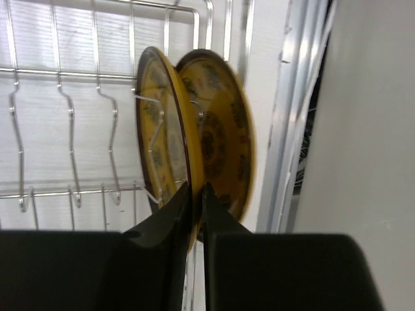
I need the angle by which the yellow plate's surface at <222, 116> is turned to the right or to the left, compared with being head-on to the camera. Left by 50°
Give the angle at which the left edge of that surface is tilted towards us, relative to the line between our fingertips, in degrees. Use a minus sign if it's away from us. -53
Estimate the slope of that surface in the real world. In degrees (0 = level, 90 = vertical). 70°
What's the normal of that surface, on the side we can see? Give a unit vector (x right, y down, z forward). (-0.80, 0.12, -0.59)
